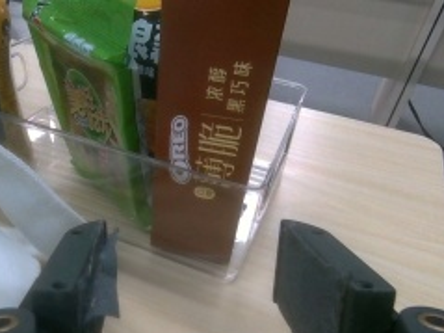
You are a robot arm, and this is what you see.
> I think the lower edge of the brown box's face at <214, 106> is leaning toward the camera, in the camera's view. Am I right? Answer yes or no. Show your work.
Normal (right, down, forward): (-0.16, 0.51, -0.84)
Result: No.
